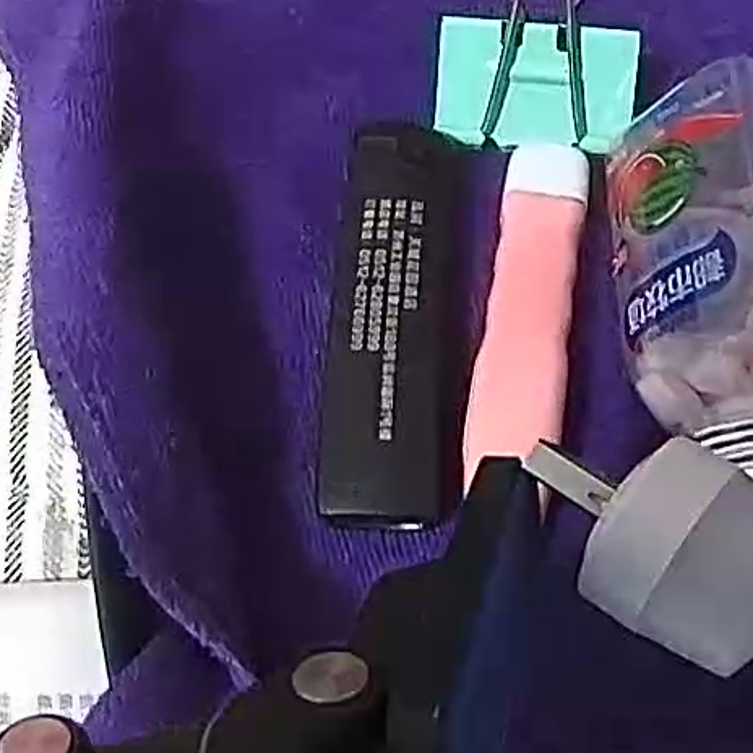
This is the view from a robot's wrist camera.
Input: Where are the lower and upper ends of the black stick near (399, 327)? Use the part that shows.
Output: (383, 530) and (423, 124)
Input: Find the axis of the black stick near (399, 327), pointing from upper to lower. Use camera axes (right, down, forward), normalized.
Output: [-0.10, 0.90, -0.42]
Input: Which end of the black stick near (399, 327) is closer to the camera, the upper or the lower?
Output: Lower.
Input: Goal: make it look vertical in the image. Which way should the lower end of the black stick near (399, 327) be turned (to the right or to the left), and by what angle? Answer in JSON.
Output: {"turn": "right", "degrees": 6}
